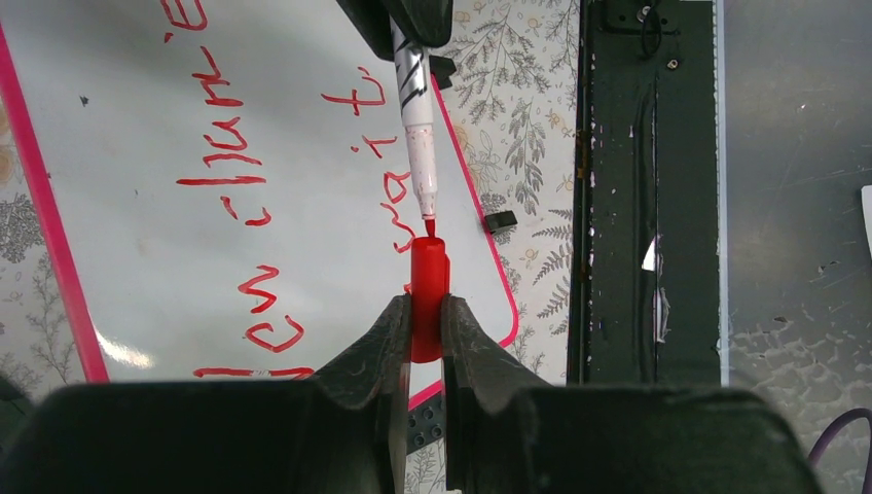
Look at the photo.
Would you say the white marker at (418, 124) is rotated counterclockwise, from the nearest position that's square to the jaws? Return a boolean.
true
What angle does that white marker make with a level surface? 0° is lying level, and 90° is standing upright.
19°
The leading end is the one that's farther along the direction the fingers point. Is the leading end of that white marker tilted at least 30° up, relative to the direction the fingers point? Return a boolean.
true
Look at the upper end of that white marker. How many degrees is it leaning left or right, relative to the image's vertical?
7° left
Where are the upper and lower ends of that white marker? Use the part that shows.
(404, 18) and (430, 220)
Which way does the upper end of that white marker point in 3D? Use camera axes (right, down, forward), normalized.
(-0.12, -0.97, -0.23)
